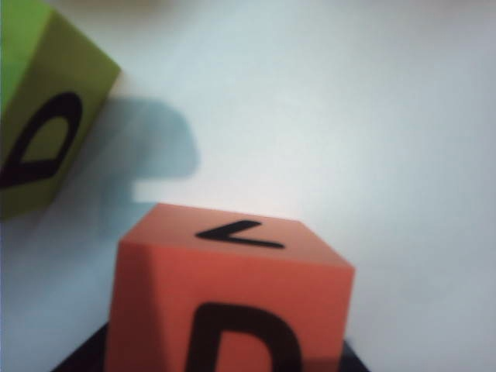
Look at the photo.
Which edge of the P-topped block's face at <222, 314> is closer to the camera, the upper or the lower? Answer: The upper edge.
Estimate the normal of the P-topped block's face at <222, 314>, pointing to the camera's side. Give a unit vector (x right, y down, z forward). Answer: x=0.12, y=0.10, z=-0.99
